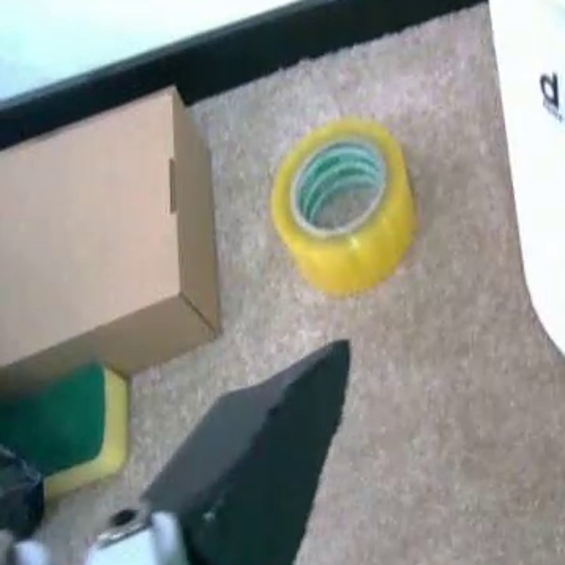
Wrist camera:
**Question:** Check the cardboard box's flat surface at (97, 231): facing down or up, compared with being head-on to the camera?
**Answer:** Up.

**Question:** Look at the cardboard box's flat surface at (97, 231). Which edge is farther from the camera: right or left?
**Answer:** Left.

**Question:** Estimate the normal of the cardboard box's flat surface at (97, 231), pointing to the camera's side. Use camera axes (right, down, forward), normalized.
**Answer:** [-0.37, -0.53, -0.76]

